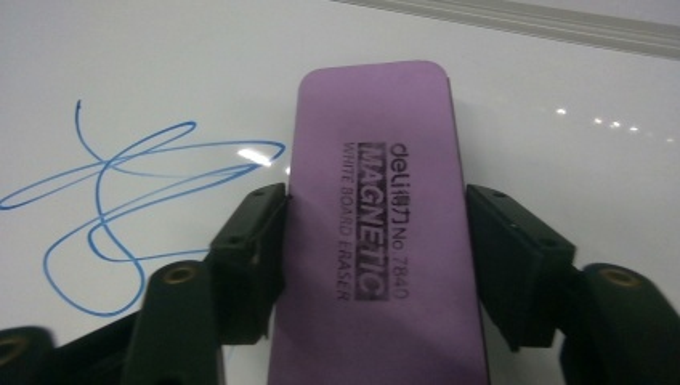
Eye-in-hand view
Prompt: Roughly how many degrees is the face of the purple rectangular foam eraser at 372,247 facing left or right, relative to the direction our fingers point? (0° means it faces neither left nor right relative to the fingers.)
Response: 9 degrees left

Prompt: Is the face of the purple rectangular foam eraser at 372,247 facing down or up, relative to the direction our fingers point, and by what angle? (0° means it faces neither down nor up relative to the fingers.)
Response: 39 degrees up

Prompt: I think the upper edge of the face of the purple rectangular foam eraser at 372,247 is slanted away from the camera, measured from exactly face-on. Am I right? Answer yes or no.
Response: Yes

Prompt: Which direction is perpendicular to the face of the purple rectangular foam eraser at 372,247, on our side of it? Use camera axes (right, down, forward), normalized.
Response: x=-0.12, y=-0.35, z=-0.93

